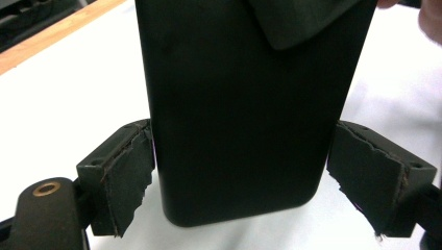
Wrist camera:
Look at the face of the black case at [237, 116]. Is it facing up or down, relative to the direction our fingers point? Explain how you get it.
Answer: Normal (right, down, forward): (0.18, 0.44, -0.88)
Fingers: (0.00, -0.30, 0.95)
Result: Down.
